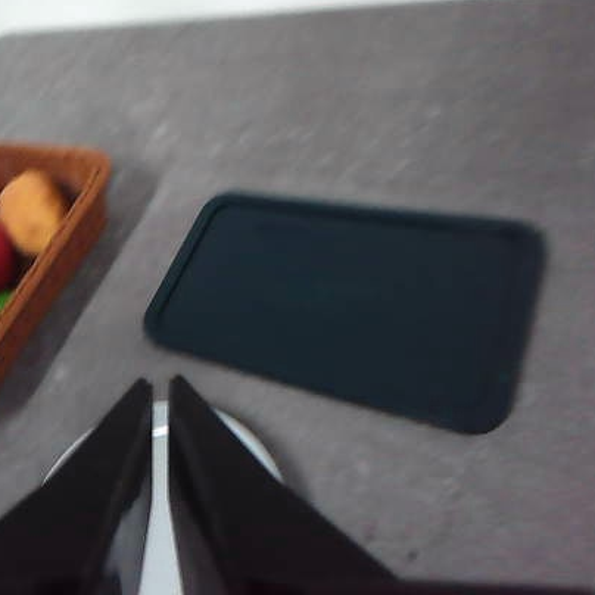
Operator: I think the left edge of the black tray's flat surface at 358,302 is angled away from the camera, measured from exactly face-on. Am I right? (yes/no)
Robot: Yes
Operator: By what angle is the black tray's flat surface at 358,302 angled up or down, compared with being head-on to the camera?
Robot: 35 degrees up
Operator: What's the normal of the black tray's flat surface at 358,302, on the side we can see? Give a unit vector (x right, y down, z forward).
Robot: (-0.23, -0.57, -0.79)
